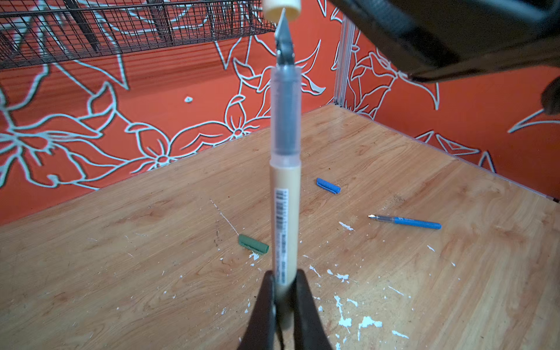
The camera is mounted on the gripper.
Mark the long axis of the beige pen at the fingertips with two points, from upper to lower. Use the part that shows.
<287, 12> and <285, 329>
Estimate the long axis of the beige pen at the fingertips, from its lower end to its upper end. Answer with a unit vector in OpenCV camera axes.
x=0.00, y=-0.95, z=-0.31
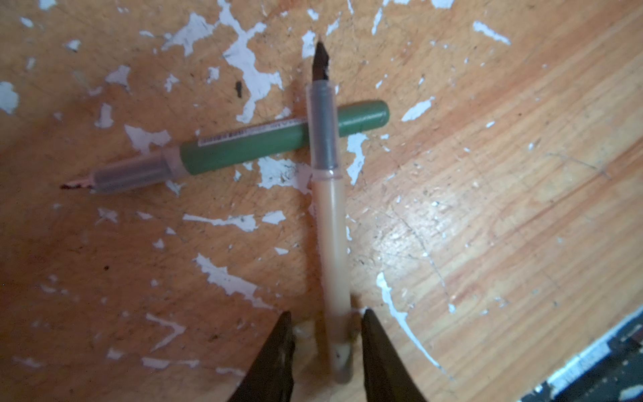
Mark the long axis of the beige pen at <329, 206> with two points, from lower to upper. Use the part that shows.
<344, 383> and <316, 42>
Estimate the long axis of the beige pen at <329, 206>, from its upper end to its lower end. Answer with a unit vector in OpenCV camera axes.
x=0.09, y=0.97, z=0.20
